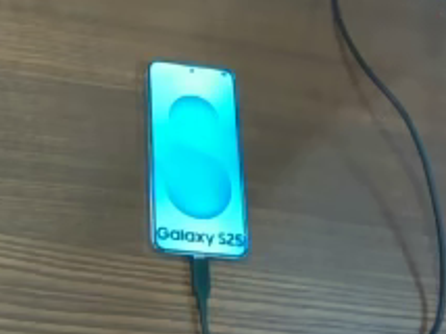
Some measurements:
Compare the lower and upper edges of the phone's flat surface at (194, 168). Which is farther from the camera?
upper
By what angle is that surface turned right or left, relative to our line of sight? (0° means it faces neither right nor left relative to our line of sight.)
28° right
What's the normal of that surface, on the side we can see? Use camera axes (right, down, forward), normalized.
[0.47, -0.34, -0.81]
